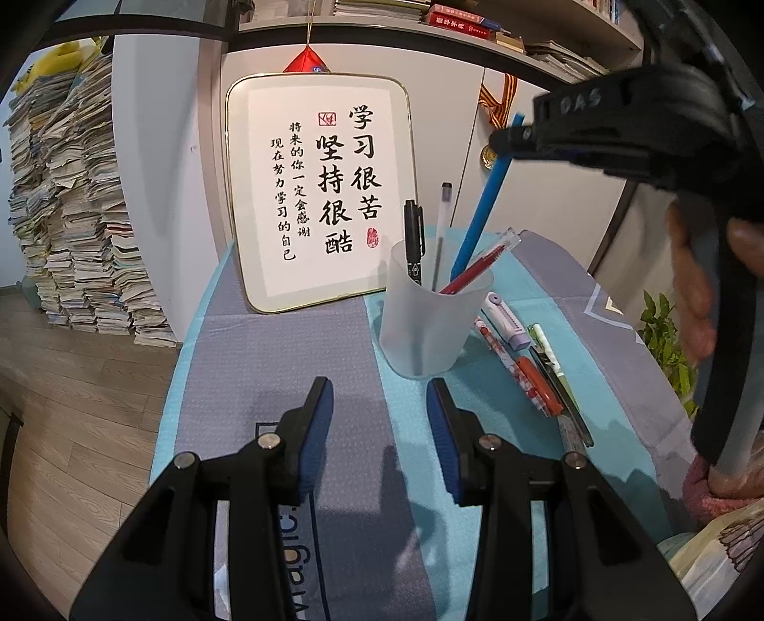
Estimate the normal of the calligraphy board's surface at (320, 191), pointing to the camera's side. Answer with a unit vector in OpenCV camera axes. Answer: (0.42, 0.27, -0.87)
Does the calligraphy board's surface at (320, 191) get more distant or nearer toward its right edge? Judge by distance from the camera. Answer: more distant
